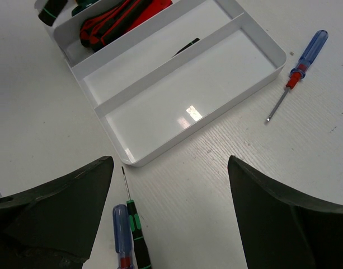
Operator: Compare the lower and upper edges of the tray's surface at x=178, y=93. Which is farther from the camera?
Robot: upper
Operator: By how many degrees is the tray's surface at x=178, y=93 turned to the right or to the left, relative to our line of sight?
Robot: left by 8 degrees
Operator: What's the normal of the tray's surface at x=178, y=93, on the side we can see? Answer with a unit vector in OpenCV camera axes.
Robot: [-0.15, -0.25, -0.96]
